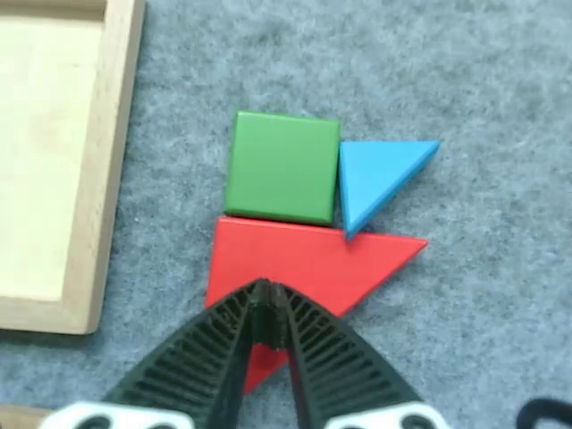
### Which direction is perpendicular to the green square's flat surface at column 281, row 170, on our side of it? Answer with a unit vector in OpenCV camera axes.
x=-0.01, y=-0.14, z=-0.99

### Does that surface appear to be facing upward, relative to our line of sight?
Yes

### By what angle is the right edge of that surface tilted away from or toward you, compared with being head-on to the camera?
1 degree toward me

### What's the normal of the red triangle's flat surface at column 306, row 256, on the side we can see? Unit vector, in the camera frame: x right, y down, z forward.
x=-0.02, y=-0.10, z=-0.99

